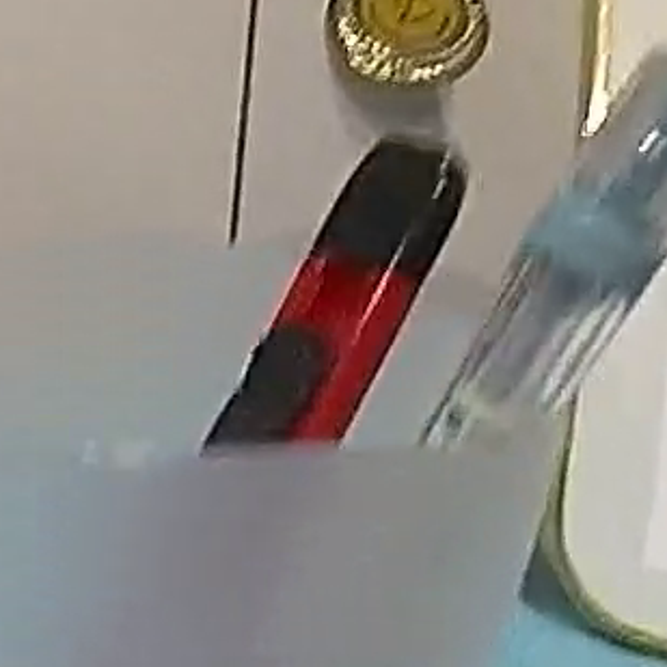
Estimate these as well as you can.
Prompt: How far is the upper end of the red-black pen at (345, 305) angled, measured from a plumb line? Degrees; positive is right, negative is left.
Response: 20

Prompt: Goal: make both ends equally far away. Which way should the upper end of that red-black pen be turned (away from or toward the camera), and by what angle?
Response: turn it 12° toward the camera

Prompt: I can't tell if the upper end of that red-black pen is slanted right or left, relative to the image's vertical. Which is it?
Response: right

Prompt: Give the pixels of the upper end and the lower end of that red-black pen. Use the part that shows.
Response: (436, 145) and (256, 470)

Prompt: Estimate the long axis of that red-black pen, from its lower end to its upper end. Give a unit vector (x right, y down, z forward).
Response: [0.45, -0.87, 0.18]

